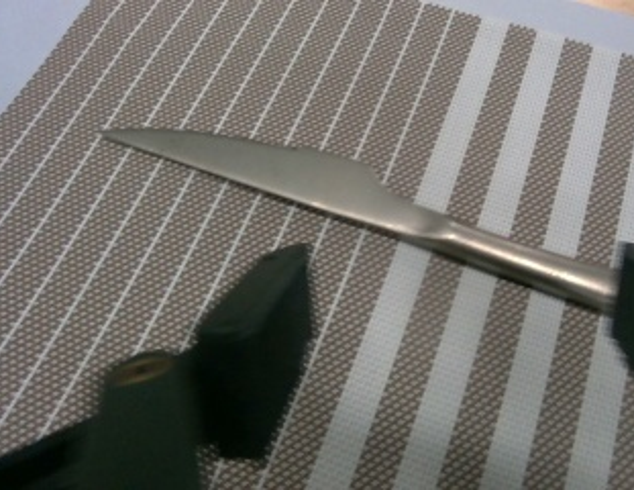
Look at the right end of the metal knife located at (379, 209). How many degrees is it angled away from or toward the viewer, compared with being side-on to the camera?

Toward by 17°

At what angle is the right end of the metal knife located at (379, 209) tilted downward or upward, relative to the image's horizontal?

Down by 20°

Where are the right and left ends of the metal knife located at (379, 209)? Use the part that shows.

(616, 295) and (109, 110)

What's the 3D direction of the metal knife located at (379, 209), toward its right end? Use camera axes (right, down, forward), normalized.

(0.88, 0.35, -0.31)

